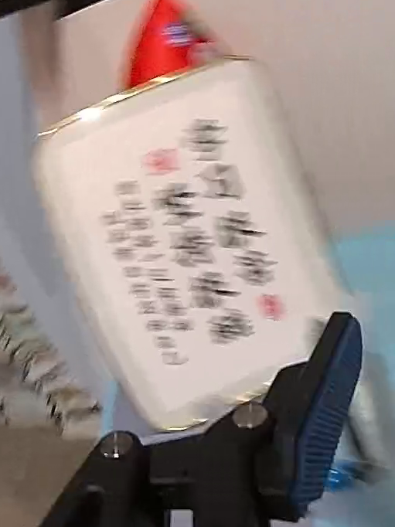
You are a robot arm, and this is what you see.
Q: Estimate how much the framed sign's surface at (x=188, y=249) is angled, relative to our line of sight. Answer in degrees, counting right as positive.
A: -3
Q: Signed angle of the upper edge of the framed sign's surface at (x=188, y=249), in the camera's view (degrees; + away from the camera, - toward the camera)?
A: -5
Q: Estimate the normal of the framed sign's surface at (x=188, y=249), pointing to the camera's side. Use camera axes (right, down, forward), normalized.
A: [-0.04, 0.11, -0.99]
